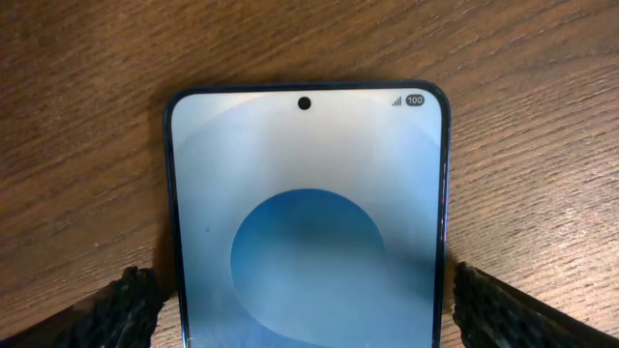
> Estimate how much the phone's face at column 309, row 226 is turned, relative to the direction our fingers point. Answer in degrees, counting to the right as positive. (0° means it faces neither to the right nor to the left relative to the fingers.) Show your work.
Normal (right, down, forward): [-0.02, 0.13, -0.99]
Fingers: [0.01, -0.44, 0.90]
Result: -1
